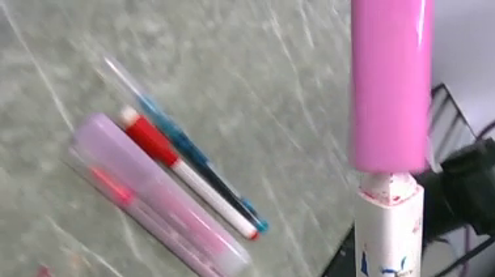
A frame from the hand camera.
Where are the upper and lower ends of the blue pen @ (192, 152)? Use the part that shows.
(104, 58) and (264, 231)
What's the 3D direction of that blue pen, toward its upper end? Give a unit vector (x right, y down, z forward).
(-0.65, -0.76, -0.01)
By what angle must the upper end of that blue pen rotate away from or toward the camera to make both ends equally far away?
turn it toward the camera by 2°
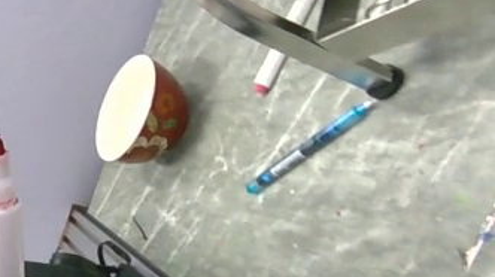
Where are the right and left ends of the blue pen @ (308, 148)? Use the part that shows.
(375, 102) and (247, 191)
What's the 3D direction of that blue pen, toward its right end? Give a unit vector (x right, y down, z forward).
(0.66, -0.54, -0.52)
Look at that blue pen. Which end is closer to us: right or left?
the right end
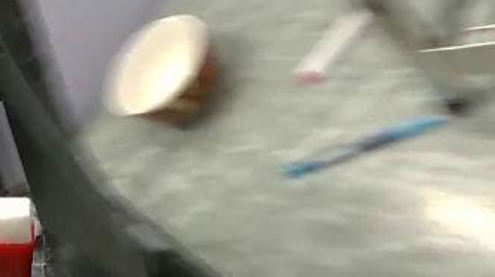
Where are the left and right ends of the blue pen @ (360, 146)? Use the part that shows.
(283, 174) and (446, 115)
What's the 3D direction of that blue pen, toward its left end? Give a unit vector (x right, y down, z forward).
(-0.81, 0.36, 0.46)
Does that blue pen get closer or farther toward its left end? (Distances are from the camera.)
farther
